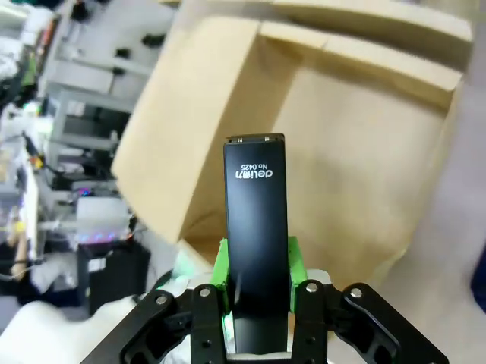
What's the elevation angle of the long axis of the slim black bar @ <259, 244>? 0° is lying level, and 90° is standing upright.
2 degrees
